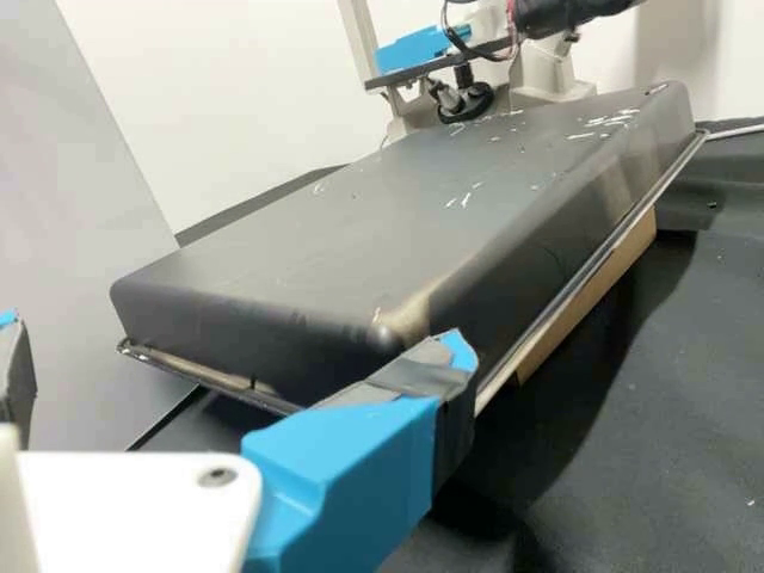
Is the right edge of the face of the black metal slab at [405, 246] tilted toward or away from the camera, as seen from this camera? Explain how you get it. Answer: Normal (right, down, forward): [-0.29, -0.87, -0.39]
Result: Toward.
